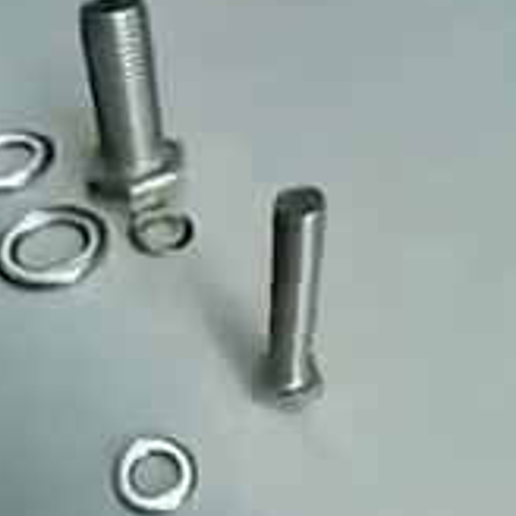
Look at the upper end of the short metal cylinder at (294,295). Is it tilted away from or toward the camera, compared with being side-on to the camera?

Toward the camera.

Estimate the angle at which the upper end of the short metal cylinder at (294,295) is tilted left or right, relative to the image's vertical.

3 degrees right.

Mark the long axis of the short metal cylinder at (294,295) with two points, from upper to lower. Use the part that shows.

(299,186) and (288,404)

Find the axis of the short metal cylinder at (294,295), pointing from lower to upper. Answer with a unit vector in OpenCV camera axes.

[-0.01, -0.70, -0.71]

